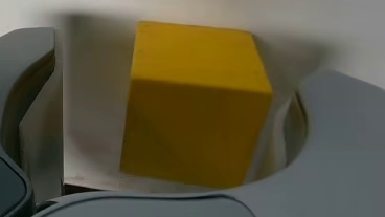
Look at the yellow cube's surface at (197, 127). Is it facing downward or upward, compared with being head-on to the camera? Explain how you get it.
Normal (right, down, forward): [0.09, 0.45, -0.89]
Result: down

